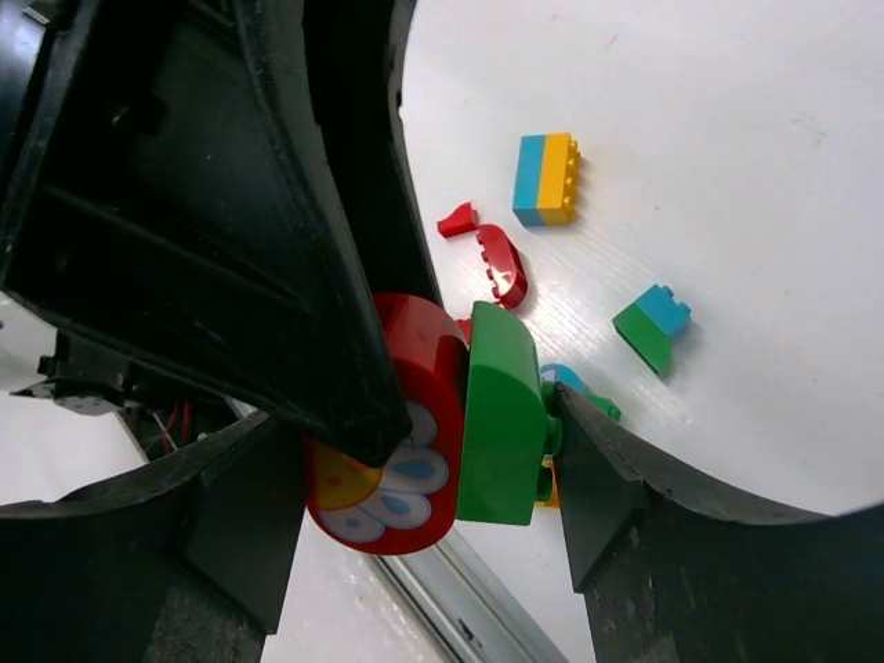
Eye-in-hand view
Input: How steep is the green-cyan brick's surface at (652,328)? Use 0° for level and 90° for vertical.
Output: 1°
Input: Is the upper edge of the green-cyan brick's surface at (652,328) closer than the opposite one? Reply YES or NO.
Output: NO
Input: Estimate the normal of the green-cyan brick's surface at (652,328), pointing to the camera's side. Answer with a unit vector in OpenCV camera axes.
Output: x=-0.39, y=-0.24, z=-0.89
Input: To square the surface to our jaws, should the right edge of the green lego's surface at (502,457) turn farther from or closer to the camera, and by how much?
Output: turn it 1° farther from the camera
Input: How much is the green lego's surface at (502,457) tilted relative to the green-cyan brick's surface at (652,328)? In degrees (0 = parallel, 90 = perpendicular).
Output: 39°
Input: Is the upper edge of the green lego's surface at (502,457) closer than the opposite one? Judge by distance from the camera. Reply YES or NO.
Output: YES
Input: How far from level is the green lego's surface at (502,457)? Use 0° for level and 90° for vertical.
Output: 39°
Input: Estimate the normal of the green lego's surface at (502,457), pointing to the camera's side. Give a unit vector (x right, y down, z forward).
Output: x=-0.04, y=0.32, z=-0.95
